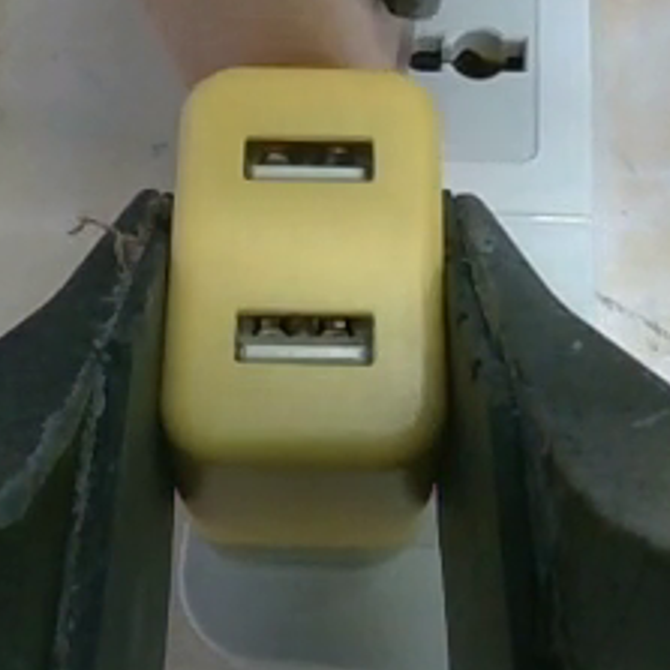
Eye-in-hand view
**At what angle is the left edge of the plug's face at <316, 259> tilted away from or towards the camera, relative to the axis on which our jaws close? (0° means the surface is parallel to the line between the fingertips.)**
Away from the camera by 1°.

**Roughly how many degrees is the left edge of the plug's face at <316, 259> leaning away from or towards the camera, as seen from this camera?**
Away from the camera by 1°.

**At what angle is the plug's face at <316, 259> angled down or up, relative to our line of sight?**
Up by 22°.

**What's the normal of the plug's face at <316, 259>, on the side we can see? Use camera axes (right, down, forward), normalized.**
(-0.01, -0.32, -0.95)

